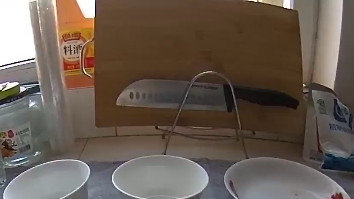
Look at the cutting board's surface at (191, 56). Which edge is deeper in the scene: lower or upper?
upper

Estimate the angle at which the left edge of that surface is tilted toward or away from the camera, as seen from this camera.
toward by 5 degrees

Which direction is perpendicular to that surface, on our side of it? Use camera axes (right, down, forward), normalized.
x=0.04, y=-0.14, z=-0.99

